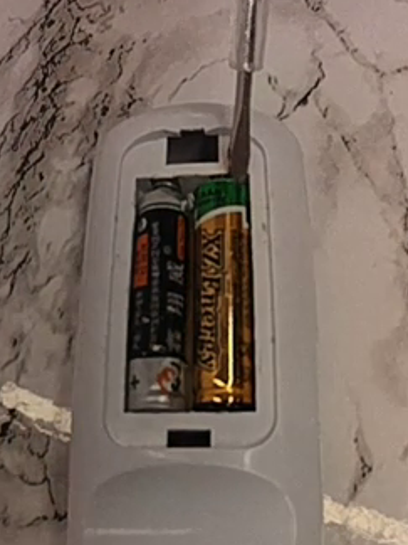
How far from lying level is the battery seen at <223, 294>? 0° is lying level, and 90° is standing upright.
1 degree.
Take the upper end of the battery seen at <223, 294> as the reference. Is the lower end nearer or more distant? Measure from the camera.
Nearer.
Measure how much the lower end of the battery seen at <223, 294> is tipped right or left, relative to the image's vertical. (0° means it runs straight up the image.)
0 degrees.
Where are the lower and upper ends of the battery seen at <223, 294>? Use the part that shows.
<221, 409> and <223, 178>
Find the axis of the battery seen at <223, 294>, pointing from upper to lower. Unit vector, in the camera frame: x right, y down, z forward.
x=-0.02, y=0.90, z=-0.43
